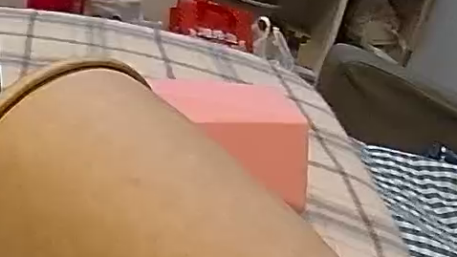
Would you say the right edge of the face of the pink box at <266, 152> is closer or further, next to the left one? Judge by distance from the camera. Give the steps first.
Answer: Normal (right, down, forward): (0.30, -0.07, -0.95)
Result: Further
